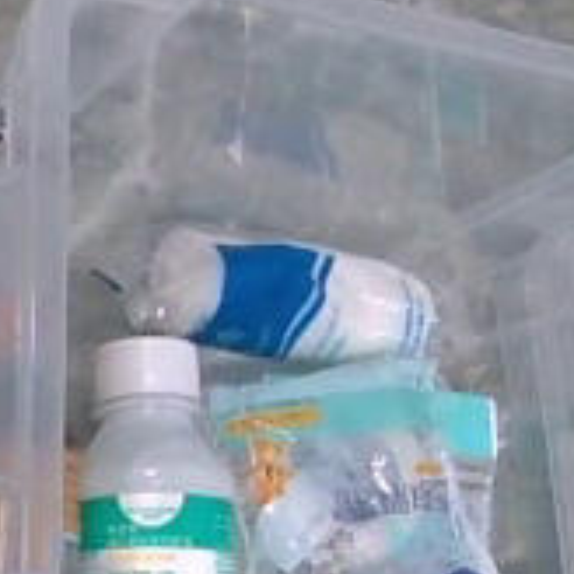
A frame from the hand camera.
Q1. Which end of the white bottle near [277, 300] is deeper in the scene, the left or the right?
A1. Right

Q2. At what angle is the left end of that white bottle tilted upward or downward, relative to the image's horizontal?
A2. 7 degrees up

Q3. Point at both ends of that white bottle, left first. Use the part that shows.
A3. [127, 281] and [436, 321]

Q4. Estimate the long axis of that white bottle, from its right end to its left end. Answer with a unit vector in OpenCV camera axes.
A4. (-0.83, -0.14, -0.54)

